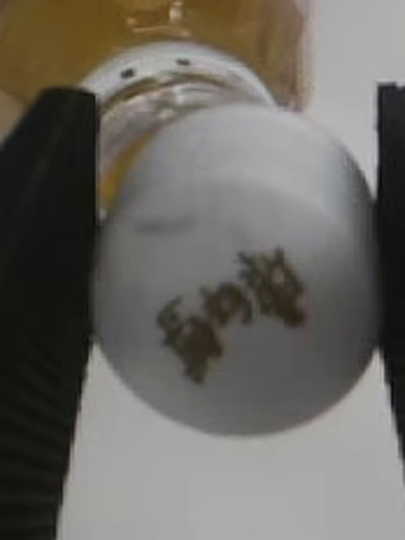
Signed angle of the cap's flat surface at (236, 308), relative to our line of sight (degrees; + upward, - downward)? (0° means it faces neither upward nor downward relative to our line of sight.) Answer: -25
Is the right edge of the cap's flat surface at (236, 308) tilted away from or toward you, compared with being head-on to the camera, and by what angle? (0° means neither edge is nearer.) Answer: 5 degrees toward.
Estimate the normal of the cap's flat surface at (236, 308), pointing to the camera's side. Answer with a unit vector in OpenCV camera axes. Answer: (-0.11, 0.39, -0.92)
